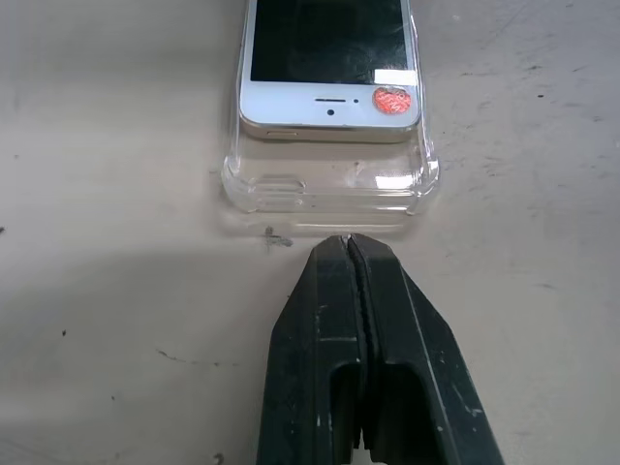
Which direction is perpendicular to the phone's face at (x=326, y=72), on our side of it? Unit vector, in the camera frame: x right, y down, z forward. (0.02, -0.39, -0.92)
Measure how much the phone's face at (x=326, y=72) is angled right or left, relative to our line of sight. right by 4°
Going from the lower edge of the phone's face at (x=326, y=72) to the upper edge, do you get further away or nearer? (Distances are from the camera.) further away
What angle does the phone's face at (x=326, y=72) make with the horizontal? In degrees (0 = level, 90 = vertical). 2°
